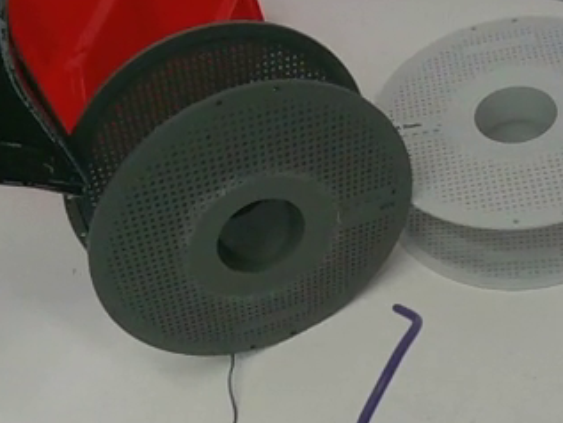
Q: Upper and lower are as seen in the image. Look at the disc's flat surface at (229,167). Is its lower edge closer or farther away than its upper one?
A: farther away
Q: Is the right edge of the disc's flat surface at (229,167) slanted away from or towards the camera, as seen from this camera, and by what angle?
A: away by 19°
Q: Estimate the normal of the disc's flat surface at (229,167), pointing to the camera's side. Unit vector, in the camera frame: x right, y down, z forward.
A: x=0.34, y=0.51, z=-0.79
